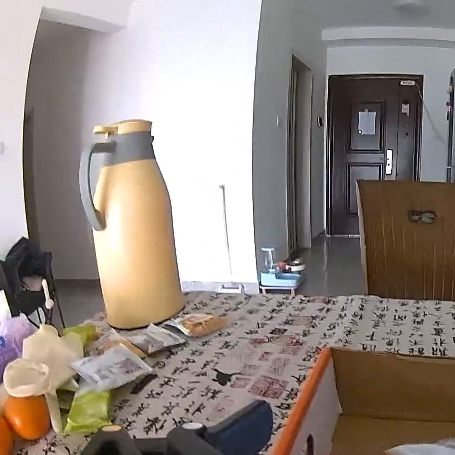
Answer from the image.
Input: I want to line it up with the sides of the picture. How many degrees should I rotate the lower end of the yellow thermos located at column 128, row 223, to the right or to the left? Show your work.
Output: Ends: lower column 152, row 325; upper column 117, row 120
Result: Turn it 10 degrees left
